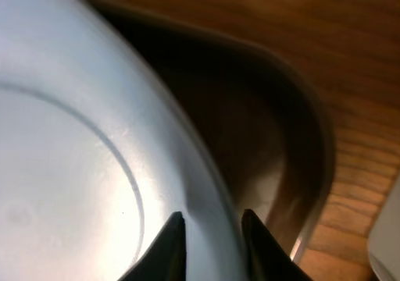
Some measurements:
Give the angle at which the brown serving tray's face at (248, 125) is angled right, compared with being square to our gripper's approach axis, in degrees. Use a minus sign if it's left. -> 1
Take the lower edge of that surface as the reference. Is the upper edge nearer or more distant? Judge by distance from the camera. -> nearer
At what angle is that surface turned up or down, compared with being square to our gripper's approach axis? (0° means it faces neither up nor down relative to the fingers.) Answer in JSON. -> {"direction": "up", "degrees": 9}
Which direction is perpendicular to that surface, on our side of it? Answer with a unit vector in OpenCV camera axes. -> (-0.06, 0.27, -0.96)
